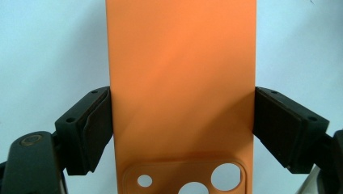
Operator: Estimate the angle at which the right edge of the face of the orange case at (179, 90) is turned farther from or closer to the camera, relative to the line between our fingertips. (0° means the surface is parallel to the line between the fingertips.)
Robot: 2 degrees farther
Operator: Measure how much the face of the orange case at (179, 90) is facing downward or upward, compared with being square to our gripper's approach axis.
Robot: 13 degrees up
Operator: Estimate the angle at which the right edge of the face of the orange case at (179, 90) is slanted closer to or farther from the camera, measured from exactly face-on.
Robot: 4 degrees farther
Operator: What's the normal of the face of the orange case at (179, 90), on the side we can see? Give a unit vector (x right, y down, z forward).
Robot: [0.03, 0.08, -1.00]
